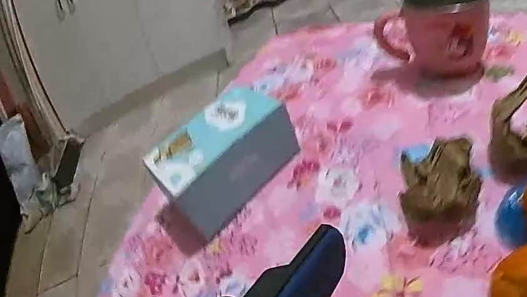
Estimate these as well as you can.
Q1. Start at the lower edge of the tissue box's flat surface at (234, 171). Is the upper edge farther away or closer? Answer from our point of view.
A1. Closer.

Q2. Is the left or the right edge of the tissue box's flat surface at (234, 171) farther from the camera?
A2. Right.

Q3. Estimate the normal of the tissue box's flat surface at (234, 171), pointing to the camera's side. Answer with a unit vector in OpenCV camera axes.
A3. [0.57, 0.26, -0.78]

